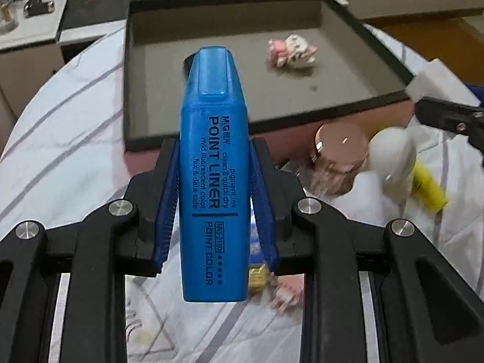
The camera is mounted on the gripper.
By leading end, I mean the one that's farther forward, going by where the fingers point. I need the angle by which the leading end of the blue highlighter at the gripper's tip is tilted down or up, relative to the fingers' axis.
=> 44° up.
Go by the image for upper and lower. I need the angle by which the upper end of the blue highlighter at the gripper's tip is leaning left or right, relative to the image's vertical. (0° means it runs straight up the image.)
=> 0°.
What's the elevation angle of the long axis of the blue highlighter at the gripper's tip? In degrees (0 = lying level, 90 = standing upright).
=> 23°.
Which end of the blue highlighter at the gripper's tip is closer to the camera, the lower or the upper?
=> The lower end.
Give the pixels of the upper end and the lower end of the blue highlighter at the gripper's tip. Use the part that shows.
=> [214, 47] and [215, 301]
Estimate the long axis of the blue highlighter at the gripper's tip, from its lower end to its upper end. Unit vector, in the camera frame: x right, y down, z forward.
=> x=-0.03, y=-0.99, z=0.16
